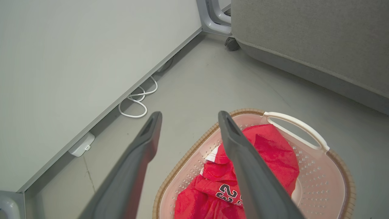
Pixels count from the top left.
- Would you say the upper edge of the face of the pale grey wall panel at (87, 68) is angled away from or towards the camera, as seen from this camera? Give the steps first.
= Normal (right, down, forward): [0.70, 0.48, -0.52]
Result: Towards
